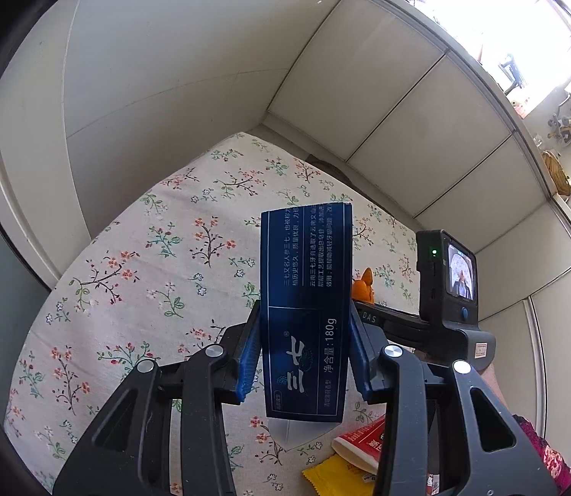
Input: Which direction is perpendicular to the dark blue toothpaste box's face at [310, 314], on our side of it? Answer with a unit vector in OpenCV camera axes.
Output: (-0.24, -0.06, -0.97)
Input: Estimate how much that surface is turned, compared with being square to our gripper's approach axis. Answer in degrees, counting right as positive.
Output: -11
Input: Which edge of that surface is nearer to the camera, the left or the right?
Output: the right edge
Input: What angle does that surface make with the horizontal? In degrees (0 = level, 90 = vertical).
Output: 49 deg
